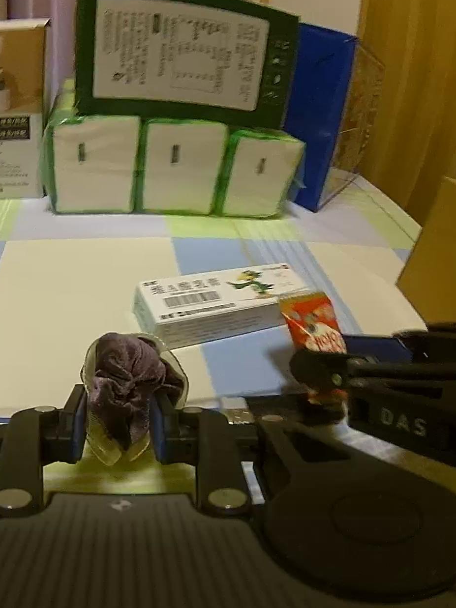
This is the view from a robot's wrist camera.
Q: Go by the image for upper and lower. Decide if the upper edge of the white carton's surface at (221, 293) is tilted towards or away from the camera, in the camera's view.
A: away from the camera
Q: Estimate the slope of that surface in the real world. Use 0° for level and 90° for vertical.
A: 1 degree
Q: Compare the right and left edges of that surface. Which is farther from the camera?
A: the right edge
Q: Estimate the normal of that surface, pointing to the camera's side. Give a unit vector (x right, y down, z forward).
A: (0.27, -0.71, -0.66)
